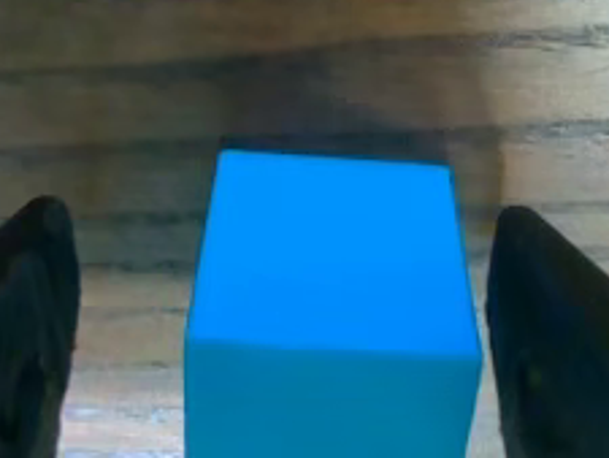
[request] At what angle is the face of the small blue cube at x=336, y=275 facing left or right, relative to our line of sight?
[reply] right by 5°
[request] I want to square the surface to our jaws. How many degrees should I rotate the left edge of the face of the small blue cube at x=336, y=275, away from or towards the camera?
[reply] turn it away from the camera by 4°
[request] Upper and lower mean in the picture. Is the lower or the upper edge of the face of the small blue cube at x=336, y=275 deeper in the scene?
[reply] upper
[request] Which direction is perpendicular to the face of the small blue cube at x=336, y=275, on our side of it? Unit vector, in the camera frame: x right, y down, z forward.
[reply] x=0.04, y=-0.73, z=-0.68
